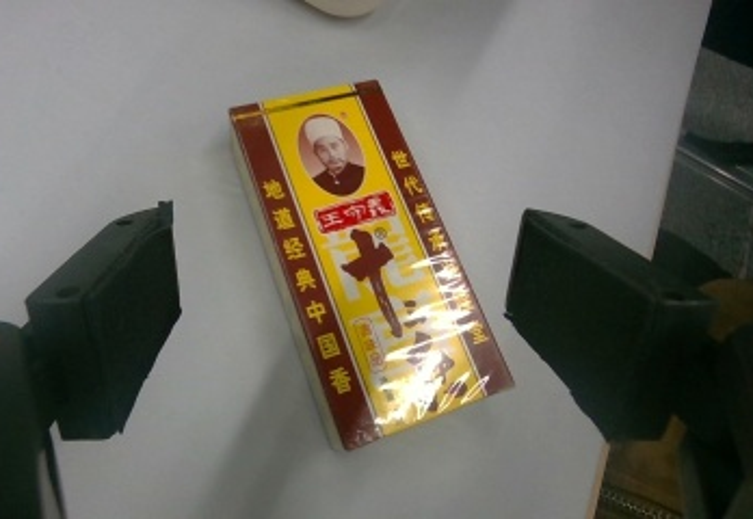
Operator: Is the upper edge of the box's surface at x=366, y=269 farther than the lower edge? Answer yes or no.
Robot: yes
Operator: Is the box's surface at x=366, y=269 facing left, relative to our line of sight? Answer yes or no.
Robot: no
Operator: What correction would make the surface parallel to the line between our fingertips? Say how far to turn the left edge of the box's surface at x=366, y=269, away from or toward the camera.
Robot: turn it 9 deg away from the camera
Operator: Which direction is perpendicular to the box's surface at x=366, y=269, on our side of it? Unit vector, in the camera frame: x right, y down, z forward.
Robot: (0.27, -0.34, -0.90)
